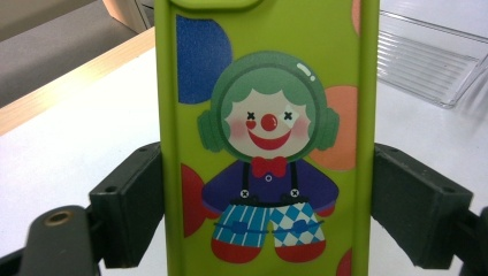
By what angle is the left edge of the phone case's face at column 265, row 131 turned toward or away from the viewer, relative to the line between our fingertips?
0°.
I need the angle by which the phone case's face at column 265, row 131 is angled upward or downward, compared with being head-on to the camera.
Downward by 5°.
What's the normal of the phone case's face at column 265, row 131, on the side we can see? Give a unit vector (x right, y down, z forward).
x=0.00, y=0.11, z=-0.99
